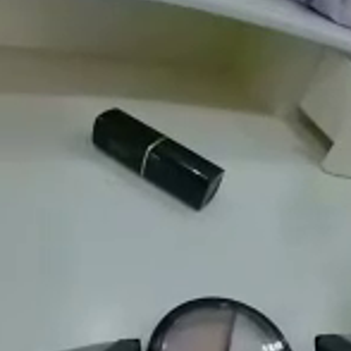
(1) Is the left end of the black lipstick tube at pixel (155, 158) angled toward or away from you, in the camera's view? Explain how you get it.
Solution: Ends: left (95, 120); right (215, 194)
Axis, right to left (right, down, forward): (-0.82, -0.50, 0.28)
Result: away from me
